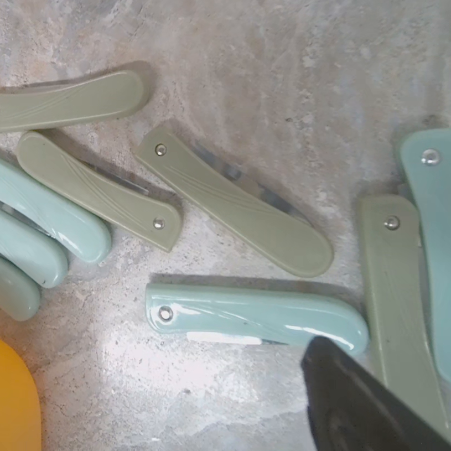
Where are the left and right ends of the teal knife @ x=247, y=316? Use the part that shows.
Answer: x=145, y=308 and x=367, y=325
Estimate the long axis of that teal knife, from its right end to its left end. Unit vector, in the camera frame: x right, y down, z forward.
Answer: x=-1.00, y=0.03, z=0.06
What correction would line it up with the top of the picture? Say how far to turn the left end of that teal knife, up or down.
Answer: Turn it 4° down.
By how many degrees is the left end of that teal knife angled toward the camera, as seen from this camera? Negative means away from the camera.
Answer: -1
